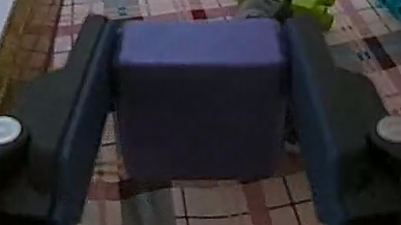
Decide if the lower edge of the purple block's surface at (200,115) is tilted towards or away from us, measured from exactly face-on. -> away
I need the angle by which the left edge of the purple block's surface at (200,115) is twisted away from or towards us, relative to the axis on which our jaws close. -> 3 degrees away
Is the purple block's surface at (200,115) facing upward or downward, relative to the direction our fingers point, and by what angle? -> 7 degrees down
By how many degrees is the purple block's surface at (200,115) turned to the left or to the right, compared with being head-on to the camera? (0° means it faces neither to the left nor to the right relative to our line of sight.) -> 3 degrees left
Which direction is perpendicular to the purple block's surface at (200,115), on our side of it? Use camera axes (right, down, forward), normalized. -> [-0.03, 0.72, -0.69]
